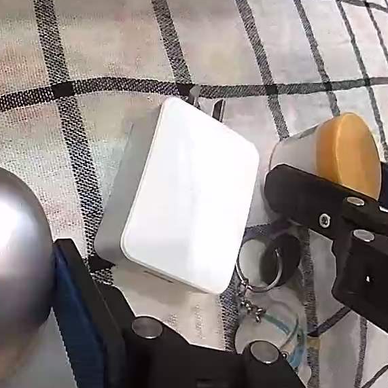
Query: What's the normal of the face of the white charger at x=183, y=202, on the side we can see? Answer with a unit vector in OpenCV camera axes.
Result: [0.56, -0.13, -0.82]
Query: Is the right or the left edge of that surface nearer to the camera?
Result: Left
